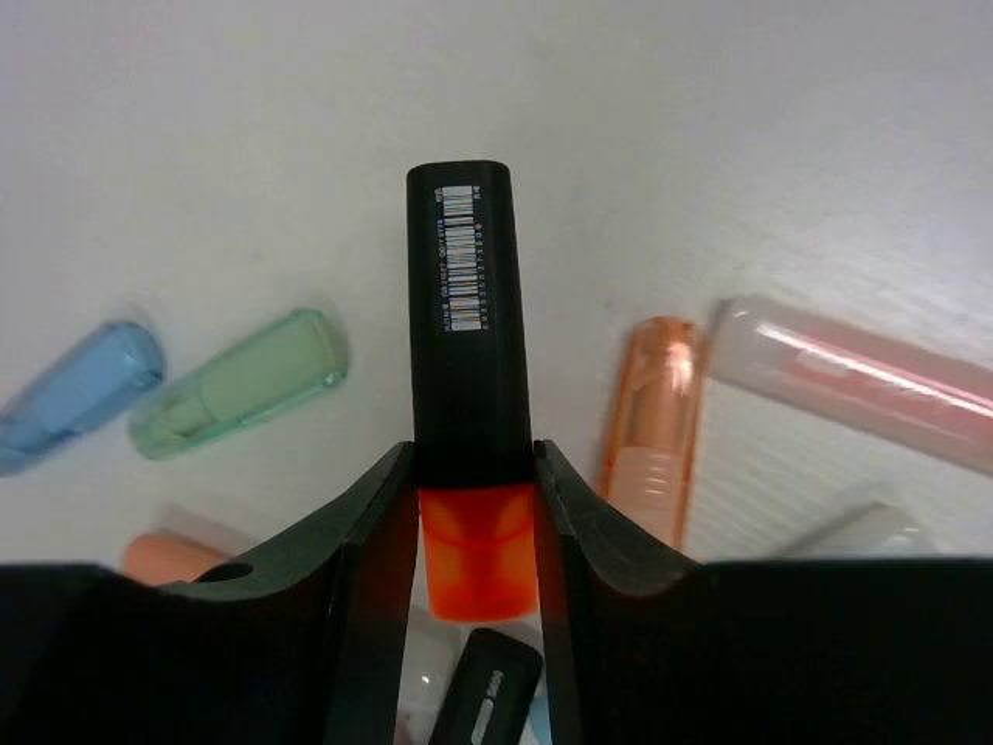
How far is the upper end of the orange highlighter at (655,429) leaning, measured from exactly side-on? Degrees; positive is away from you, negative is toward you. 1
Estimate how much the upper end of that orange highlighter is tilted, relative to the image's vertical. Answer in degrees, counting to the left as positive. -8
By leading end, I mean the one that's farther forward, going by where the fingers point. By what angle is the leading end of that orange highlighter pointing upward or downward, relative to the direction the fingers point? 36 degrees up
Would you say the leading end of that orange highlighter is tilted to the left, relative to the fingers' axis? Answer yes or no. no
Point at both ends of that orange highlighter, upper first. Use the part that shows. (670,317) and (639,542)
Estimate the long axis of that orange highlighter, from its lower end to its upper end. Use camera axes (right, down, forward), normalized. x=0.15, y=-0.99, z=0.07
